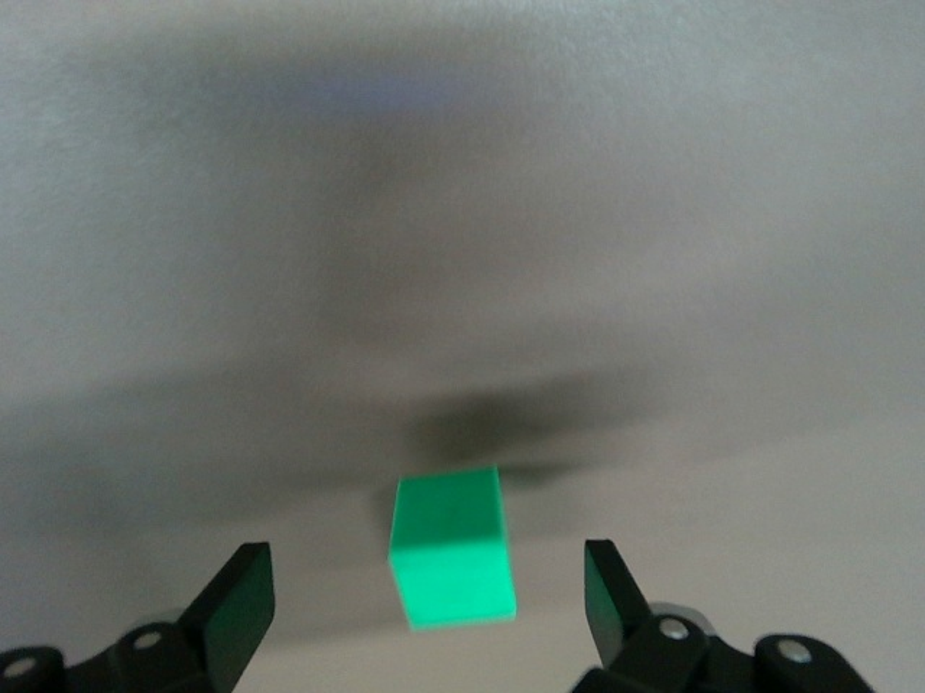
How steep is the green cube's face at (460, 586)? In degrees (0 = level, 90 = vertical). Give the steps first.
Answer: Normal (right, down, forward): x=-0.04, y=0.36, z=-0.93
Up: x=0.01, y=0.46, z=-0.89
Result: 6°
